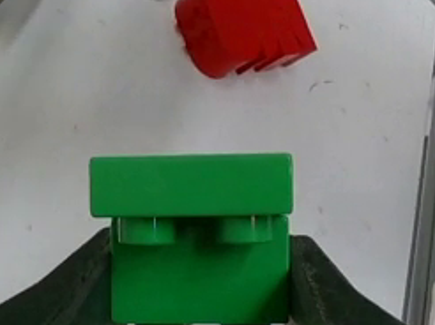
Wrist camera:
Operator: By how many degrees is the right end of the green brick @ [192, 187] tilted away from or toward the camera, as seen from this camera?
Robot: toward by 6 deg
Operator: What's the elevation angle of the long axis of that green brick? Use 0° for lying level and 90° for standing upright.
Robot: 43 deg
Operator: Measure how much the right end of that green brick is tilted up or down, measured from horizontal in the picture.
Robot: down by 1 deg
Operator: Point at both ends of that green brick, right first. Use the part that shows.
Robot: [292, 188] and [90, 186]
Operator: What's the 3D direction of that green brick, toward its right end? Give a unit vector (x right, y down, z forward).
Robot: (1.00, 0.01, -0.06)
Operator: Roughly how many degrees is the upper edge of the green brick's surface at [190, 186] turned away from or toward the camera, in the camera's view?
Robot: toward by 7 deg
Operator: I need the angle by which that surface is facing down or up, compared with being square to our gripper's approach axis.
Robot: up by 45 deg
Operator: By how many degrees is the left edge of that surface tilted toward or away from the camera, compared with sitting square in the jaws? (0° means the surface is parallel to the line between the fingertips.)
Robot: away by 2 deg
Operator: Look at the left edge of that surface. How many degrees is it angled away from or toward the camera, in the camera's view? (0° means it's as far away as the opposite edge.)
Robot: away by 6 deg
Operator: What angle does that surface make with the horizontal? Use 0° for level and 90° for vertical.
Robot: 51 deg
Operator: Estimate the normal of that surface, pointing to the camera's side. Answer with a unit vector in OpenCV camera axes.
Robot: (-0.06, 0.09, -0.99)
